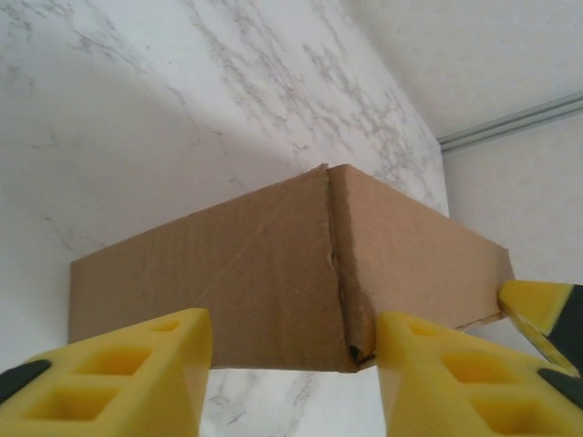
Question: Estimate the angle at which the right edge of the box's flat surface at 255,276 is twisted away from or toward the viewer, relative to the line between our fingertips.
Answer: 35 deg toward the viewer.

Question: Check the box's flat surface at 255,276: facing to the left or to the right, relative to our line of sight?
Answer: To the left.

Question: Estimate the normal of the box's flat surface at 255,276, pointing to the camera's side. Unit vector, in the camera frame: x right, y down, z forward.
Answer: [-0.59, -0.15, -0.80]

